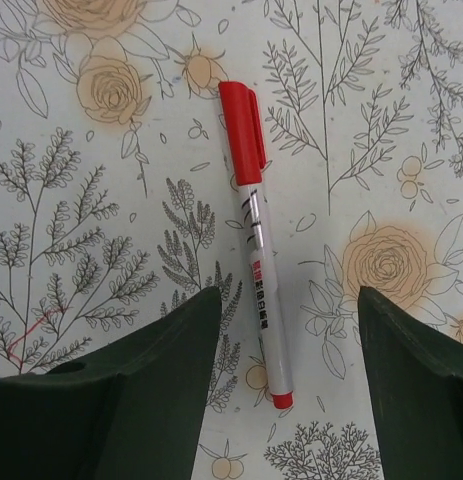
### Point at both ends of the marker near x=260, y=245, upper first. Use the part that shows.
x=236, y=80 and x=284, y=408

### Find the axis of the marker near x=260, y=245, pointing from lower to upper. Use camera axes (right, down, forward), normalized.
[-0.15, -0.98, -0.10]

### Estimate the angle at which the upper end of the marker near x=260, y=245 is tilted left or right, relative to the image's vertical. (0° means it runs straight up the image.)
8° left

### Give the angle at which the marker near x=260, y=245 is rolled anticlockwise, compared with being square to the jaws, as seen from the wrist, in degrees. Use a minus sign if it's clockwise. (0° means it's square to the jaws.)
10

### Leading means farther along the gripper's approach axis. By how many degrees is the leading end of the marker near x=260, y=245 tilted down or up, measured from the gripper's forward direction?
48° up

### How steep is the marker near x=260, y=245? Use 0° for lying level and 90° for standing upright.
1°

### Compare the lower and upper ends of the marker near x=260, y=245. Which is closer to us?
The upper end

